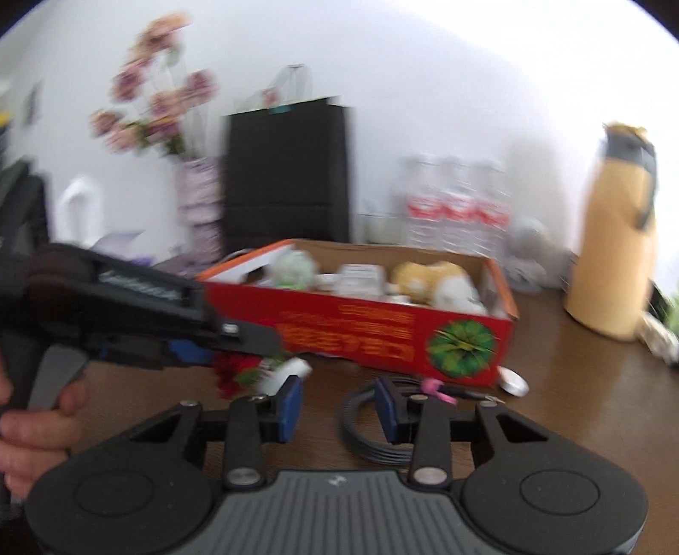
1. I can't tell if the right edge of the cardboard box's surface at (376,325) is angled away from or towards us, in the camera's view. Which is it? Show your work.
Normal (right, down, forward): x=-0.34, y=0.33, z=-0.88
Result: Towards us.
